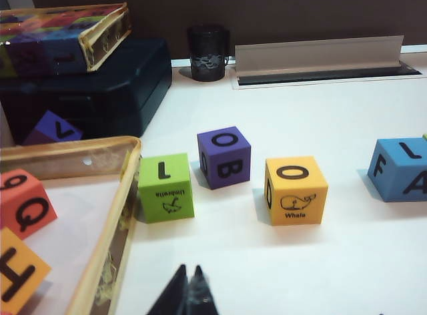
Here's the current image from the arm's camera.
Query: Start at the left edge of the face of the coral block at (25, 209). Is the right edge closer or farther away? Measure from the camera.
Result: farther away
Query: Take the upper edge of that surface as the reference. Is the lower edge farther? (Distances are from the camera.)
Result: yes
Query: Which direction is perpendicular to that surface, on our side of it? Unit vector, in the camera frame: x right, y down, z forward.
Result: (0.81, 0.29, -0.51)
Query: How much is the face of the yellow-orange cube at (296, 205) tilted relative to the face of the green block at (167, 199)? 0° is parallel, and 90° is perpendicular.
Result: 10°
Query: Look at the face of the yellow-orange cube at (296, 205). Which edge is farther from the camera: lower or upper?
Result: lower
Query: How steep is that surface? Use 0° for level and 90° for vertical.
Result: 90°
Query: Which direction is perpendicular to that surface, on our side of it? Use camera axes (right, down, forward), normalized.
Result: (-0.03, 0.58, -0.82)
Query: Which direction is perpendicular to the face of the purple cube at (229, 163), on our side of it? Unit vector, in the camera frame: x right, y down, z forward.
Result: (0.29, 0.53, -0.80)
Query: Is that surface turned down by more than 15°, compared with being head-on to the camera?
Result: yes
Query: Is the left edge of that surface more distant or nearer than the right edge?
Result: nearer
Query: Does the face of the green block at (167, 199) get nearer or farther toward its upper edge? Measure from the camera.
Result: nearer
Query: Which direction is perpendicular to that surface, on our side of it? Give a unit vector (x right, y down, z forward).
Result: (0.14, 0.57, -0.81)
